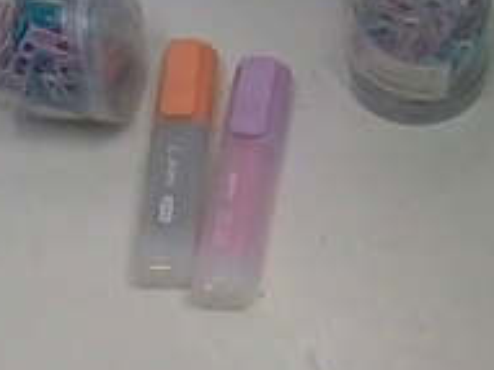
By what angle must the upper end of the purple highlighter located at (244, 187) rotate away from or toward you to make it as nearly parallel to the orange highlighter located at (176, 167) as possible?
turn it away from me by 1 degree
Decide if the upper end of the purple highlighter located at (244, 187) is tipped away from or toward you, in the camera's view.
away from me
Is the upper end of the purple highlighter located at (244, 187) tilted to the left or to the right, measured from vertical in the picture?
to the right
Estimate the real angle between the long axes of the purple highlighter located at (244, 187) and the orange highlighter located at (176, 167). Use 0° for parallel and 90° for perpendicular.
4 degrees
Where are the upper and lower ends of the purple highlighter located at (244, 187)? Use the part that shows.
(269, 57) and (221, 310)
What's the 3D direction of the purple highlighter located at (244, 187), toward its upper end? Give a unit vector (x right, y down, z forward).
[0.17, -0.80, 0.57]
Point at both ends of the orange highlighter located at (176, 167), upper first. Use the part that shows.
(194, 39) and (160, 288)
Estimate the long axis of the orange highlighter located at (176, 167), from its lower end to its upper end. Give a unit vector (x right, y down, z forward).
[0.10, -0.80, 0.58]
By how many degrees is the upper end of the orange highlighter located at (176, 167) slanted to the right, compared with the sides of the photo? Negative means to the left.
8
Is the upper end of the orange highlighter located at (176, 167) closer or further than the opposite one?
further
